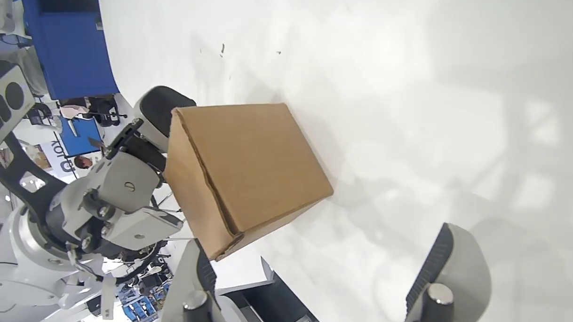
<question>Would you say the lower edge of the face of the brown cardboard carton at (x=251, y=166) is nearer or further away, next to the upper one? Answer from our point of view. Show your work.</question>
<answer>Normal (right, down, forward): [0.52, -0.47, -0.71]
Result: nearer</answer>
